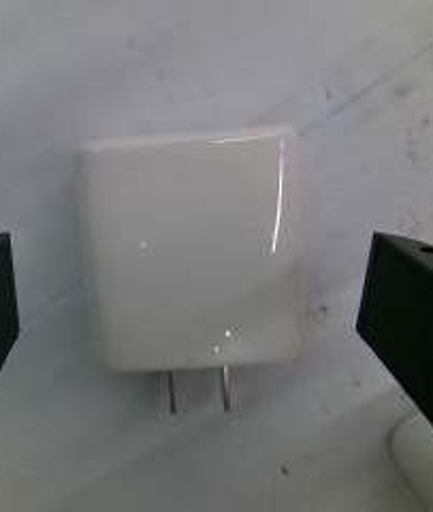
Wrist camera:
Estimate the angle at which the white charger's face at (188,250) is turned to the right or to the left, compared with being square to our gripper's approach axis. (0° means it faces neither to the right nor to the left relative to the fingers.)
To the left by 2°.
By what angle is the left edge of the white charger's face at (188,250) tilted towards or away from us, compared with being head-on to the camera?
Towards us by 3°.
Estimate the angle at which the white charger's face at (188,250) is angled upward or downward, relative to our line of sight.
Downward by 8°.
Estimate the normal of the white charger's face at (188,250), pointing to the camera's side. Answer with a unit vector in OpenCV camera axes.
x=0.10, y=0.16, z=-0.98
